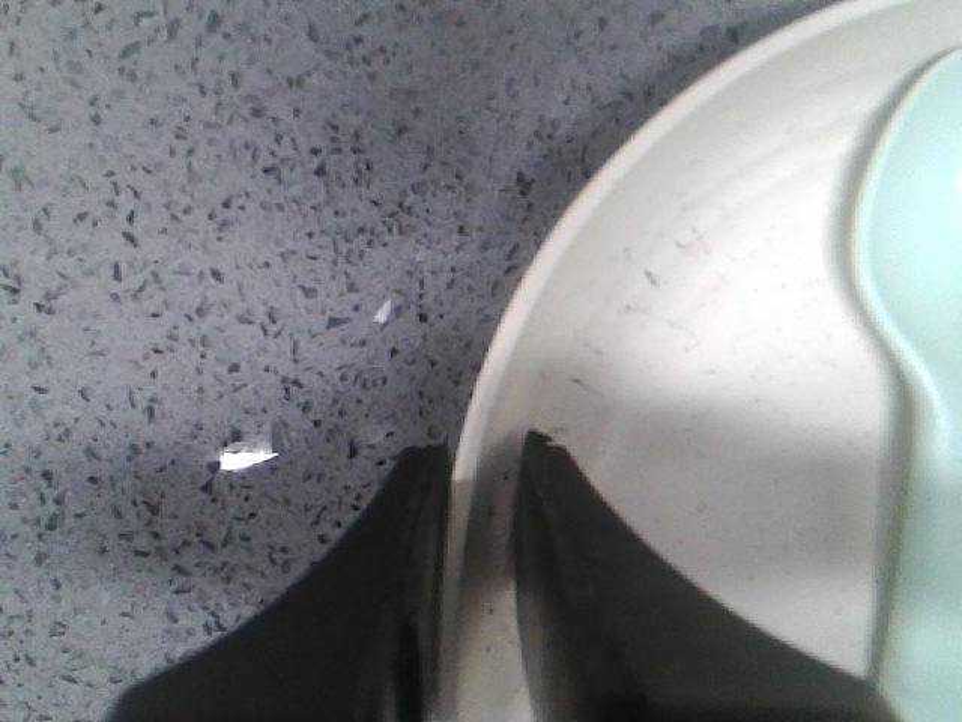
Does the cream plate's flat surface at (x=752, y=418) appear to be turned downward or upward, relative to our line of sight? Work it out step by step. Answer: Normal (right, down, forward): [0.04, 0.15, -0.99]
Result: down
